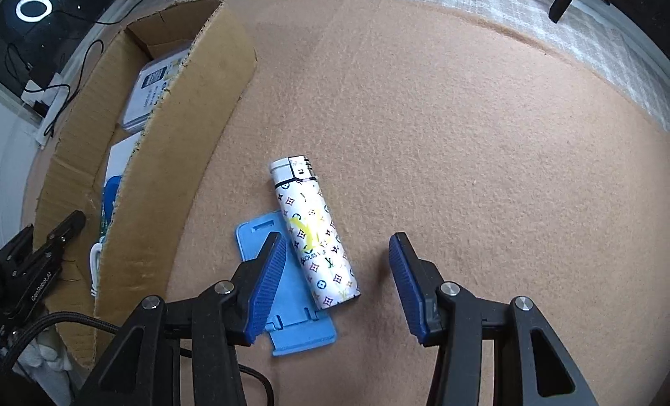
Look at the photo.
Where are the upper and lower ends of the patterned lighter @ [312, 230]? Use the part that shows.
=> [286, 157] and [340, 303]
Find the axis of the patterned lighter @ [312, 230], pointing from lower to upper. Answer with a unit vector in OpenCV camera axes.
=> x=-0.36, y=-0.90, z=0.25
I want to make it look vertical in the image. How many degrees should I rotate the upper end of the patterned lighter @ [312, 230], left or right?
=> turn it right by 20°
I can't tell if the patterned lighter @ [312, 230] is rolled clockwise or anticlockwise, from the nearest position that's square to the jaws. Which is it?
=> anticlockwise
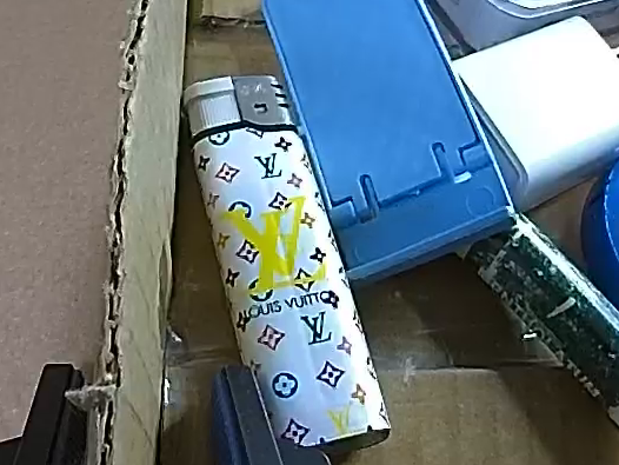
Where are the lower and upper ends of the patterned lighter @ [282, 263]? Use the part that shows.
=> [335, 453] and [224, 74]
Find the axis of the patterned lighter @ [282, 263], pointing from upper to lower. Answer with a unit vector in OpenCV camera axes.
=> x=0.28, y=0.86, z=-0.43
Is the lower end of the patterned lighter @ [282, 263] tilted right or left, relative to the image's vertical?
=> right
